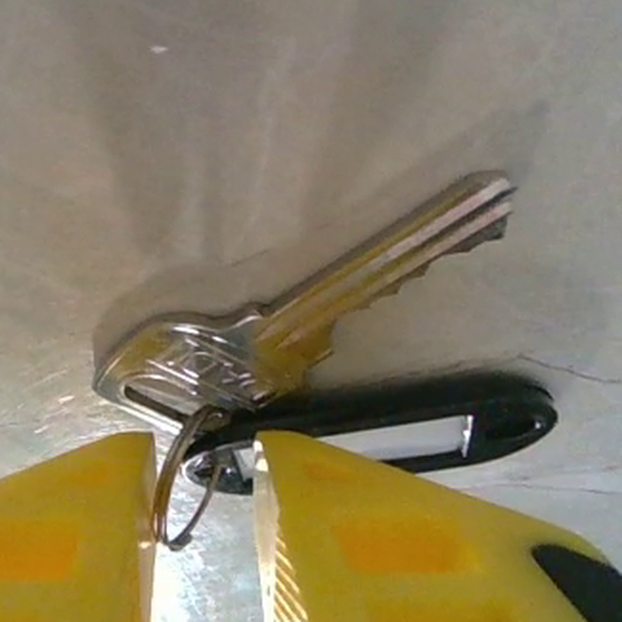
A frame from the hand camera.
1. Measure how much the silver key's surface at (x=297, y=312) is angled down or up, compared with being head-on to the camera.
Down by 52 deg.
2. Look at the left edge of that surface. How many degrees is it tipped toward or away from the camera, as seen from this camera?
Toward the camera by 8 deg.
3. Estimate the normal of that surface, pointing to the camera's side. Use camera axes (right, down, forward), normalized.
(0.10, 0.78, -0.61)
